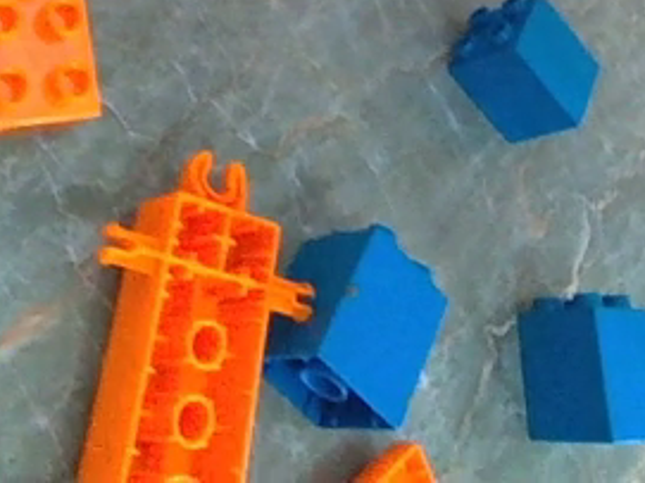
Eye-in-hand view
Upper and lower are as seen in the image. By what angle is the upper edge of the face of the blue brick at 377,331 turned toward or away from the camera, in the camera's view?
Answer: 5° away
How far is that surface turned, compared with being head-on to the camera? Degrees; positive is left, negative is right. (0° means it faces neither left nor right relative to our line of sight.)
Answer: -43
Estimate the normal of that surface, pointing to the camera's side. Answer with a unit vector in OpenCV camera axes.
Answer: (0.64, -0.11, -0.76)
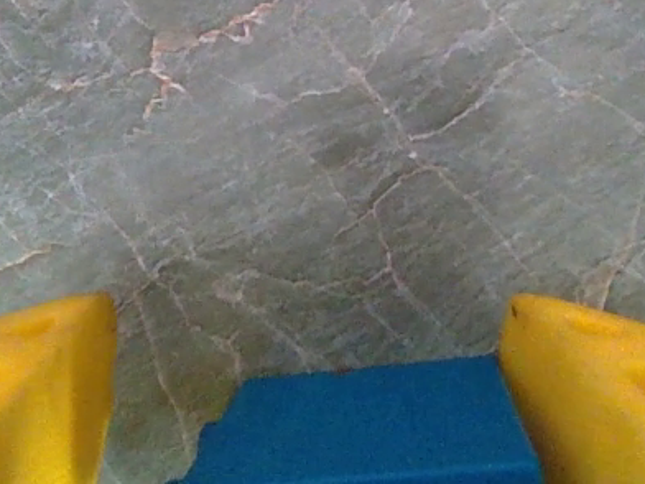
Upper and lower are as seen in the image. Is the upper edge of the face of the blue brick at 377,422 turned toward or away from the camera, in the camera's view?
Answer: away
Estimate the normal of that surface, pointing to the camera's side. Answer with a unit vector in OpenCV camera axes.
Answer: (-0.12, -0.98, -0.16)
